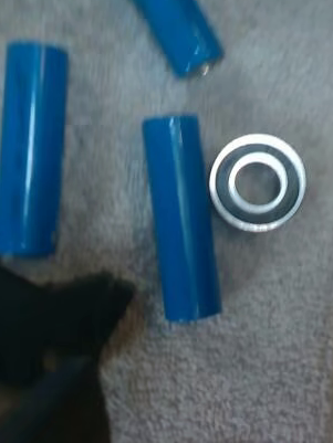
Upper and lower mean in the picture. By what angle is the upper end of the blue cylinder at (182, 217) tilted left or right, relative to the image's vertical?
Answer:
left by 8 deg
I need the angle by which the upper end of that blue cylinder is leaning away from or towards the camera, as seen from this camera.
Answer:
0 deg
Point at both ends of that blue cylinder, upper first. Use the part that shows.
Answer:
(167, 116) and (196, 320)
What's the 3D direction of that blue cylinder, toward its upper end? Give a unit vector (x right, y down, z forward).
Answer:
x=-0.14, y=-0.99, z=0.00
